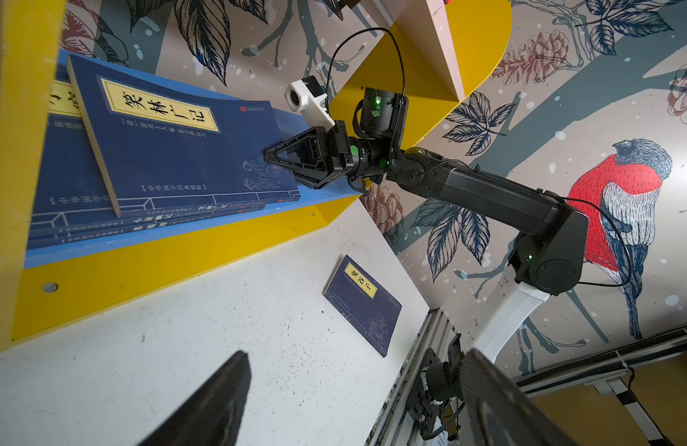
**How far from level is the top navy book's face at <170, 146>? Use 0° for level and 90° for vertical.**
9 degrees.

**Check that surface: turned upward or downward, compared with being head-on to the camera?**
Upward.

